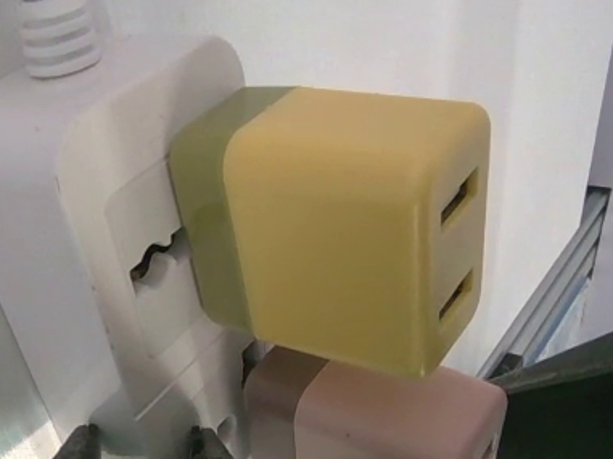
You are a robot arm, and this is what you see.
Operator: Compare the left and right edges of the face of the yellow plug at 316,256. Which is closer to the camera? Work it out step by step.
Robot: Normal (right, down, forward): [-0.43, 0.44, -0.78]
Result: right
